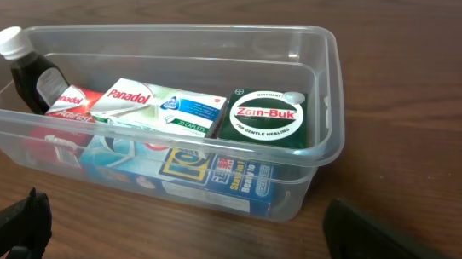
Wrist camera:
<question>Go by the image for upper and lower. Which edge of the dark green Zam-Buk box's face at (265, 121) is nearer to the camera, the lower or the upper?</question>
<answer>Lower.</answer>
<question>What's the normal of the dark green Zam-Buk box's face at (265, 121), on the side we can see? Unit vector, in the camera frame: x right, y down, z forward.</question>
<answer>[-0.08, -0.66, -0.75]</answer>
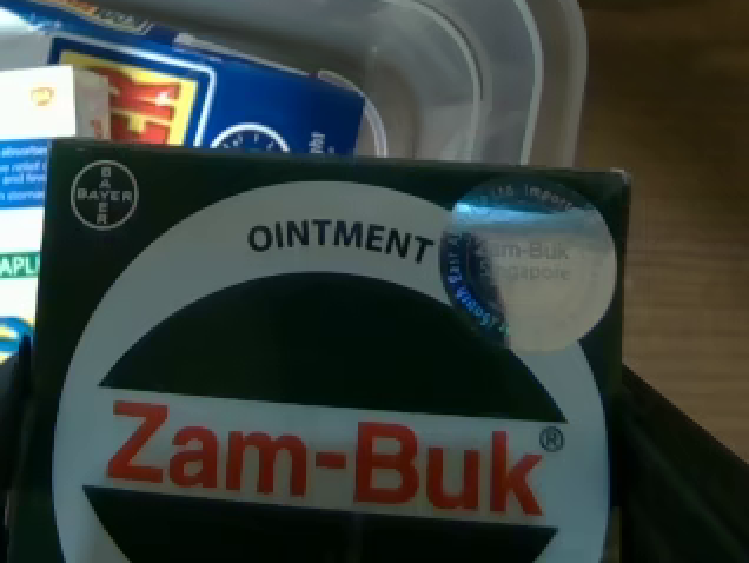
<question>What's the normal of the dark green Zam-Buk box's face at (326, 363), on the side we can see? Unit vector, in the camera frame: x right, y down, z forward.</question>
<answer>[0.04, 0.04, -1.00]</answer>
